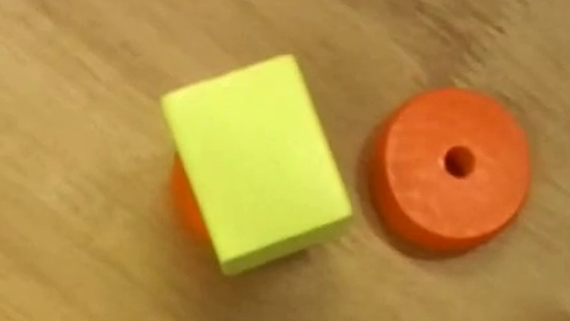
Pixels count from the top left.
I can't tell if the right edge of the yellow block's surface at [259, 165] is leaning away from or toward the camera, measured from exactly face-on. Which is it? Away
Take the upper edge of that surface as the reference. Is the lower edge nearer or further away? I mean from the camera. Nearer
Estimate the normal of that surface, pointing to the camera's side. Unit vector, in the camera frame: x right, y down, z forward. x=0.19, y=-0.28, z=-0.94
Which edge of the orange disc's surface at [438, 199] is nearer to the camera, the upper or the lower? Lower
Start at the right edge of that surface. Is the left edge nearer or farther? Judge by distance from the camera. Nearer
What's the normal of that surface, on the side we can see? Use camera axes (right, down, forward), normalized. x=0.20, y=-0.29, z=-0.93
